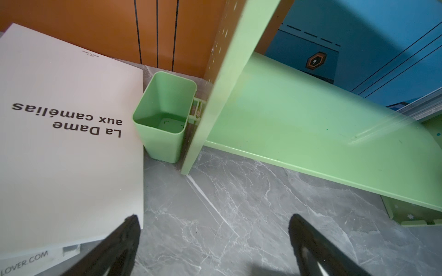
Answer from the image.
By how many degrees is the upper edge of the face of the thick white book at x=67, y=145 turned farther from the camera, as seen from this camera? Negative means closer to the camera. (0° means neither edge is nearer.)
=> 32
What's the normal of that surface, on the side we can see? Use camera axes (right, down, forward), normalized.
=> x=0.56, y=-0.55, z=-0.62
